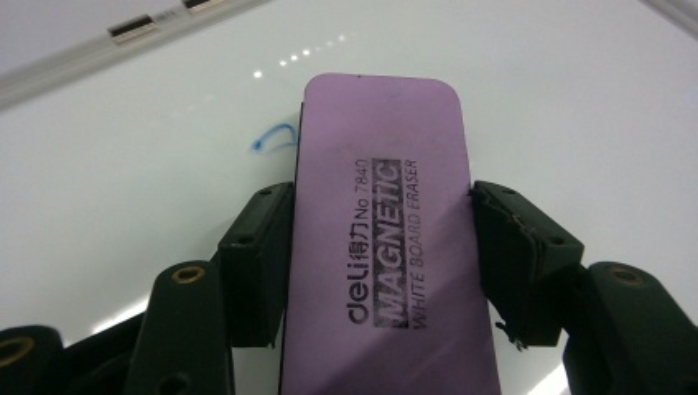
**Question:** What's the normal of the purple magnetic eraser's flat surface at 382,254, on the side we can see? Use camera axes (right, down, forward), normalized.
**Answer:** x=0.06, y=-0.40, z=-0.91

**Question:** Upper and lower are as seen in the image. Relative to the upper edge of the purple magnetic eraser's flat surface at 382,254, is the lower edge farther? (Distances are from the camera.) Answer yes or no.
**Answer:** No

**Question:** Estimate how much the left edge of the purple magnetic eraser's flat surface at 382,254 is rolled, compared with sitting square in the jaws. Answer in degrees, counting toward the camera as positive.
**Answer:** 3

